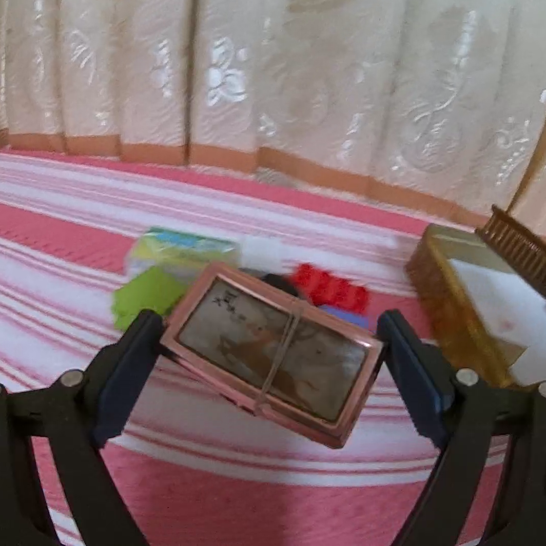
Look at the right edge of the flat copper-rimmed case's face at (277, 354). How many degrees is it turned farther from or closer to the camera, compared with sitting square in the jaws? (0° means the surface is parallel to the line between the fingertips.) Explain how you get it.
Normal (right, down, forward): x=0.03, y=-0.47, z=-0.88
Line between the fingertips: x=1.00, y=0.00, z=0.03
Result: 0 deg
